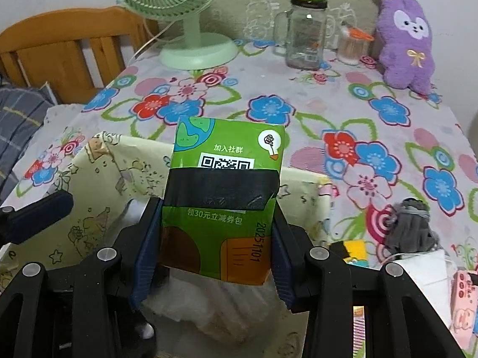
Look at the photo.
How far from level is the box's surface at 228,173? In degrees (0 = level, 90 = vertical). 20°
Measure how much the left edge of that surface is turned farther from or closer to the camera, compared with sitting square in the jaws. 10° farther
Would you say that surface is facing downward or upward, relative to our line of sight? up
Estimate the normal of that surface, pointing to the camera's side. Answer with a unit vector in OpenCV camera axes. (-0.07, -0.33, -0.94)
